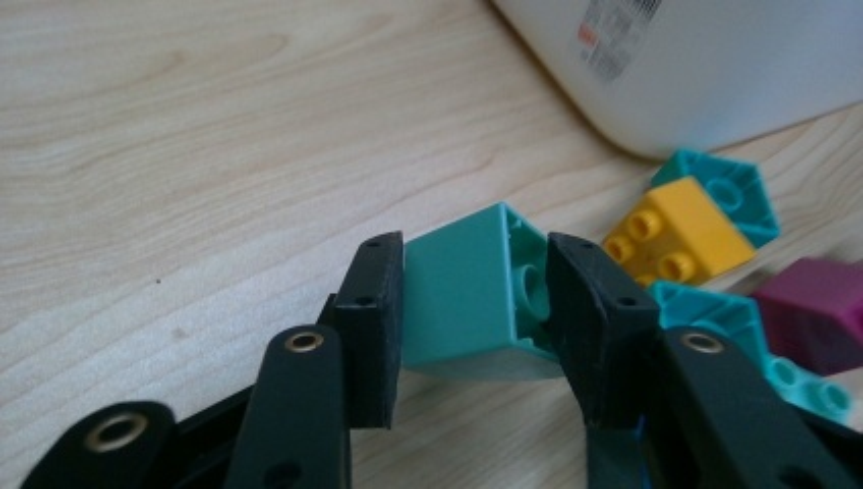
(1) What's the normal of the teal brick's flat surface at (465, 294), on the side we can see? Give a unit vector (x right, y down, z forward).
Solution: x=-0.59, y=-0.41, z=-0.70
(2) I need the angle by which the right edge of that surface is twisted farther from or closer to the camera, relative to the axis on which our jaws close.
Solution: closer by 36°
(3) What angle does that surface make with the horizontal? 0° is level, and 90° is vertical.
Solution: 45°
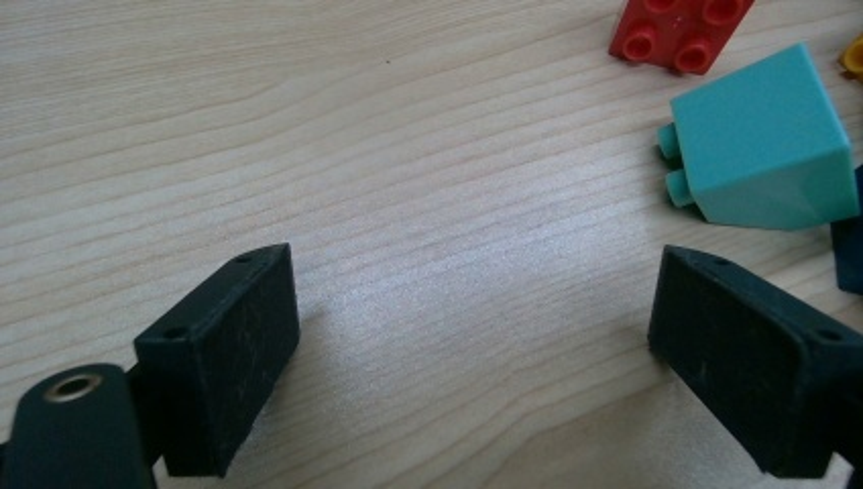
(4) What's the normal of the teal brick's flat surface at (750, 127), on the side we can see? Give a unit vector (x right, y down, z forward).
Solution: x=-0.68, y=-0.35, z=-0.64
